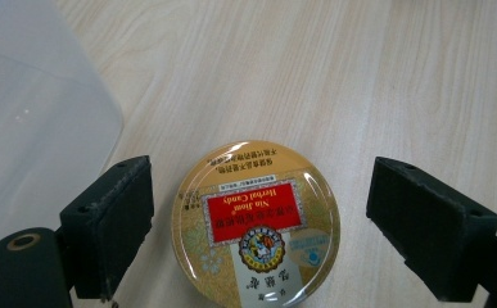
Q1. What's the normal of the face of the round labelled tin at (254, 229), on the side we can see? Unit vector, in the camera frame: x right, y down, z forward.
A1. x=0.07, y=-0.33, z=-0.94

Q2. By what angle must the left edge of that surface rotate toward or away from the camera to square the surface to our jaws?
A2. turn it 2 deg away from the camera

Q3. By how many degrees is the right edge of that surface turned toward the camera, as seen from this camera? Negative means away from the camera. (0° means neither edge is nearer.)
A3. -5

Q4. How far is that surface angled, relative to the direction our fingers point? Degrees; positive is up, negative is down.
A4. 37

